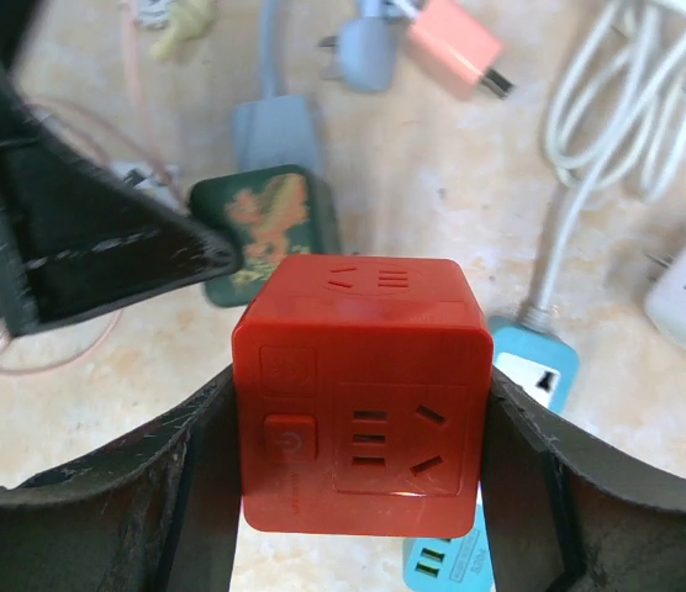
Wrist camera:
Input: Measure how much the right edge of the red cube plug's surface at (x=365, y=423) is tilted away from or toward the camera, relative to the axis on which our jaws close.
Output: 0 degrees.
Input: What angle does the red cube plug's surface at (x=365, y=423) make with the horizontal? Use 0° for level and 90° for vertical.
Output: 14 degrees.
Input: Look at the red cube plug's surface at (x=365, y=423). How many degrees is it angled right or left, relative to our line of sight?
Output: Left by 2 degrees.
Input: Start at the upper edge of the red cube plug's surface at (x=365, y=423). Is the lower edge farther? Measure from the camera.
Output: Yes.
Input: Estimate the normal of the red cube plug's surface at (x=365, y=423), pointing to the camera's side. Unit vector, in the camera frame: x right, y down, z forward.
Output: (-0.06, 0.32, -0.94)
